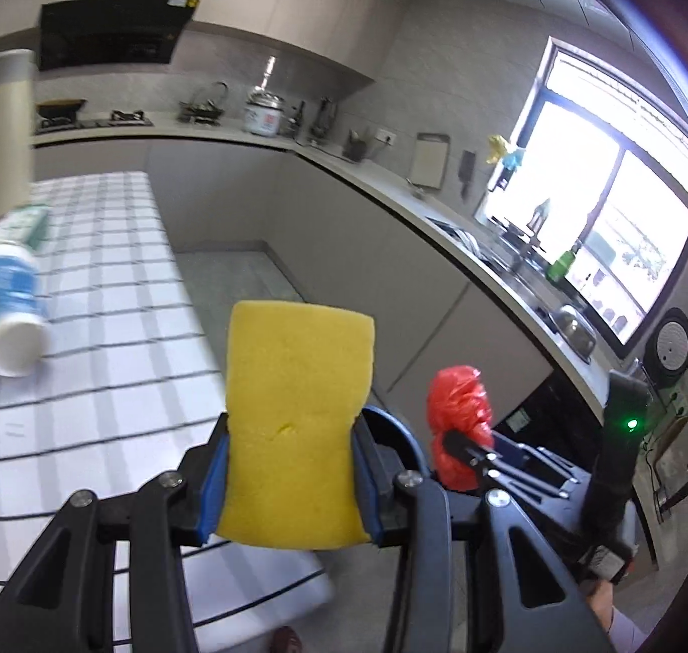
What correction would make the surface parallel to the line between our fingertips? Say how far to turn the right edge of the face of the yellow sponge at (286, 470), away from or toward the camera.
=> Turn it 2 degrees away from the camera.
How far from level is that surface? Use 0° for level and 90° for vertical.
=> 29 degrees.
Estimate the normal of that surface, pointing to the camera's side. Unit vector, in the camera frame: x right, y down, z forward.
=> (0.15, -0.41, -0.90)
